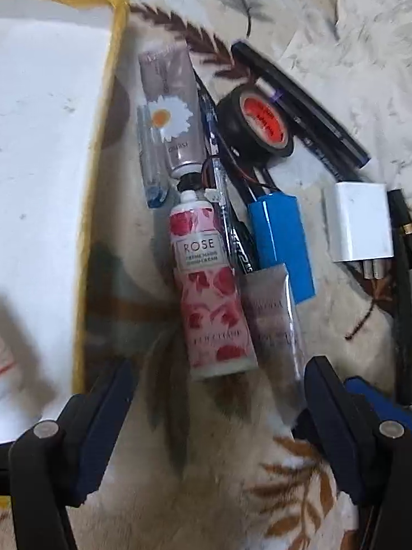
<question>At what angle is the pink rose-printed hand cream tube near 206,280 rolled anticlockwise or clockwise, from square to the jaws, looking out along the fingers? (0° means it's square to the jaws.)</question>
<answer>Anticlockwise by 13°</answer>
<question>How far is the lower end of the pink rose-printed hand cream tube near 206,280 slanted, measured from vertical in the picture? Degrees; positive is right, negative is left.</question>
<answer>12</answer>
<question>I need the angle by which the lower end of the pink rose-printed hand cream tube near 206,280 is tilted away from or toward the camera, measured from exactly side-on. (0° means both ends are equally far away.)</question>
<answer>0°</answer>
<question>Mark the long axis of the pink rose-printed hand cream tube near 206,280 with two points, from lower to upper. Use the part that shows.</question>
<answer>226,375 and 186,186</answer>
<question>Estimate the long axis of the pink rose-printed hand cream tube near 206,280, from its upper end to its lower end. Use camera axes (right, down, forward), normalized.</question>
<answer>x=0.21, y=0.98, z=-0.01</answer>
